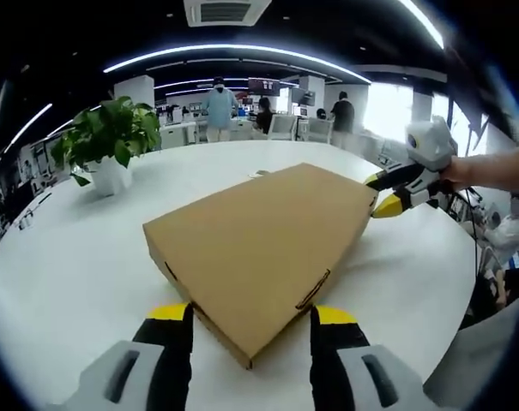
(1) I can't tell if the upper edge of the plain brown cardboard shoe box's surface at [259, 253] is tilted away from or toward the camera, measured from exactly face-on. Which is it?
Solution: away
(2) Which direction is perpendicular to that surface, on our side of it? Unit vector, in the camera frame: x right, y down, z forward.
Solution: [0.06, -0.85, -0.52]
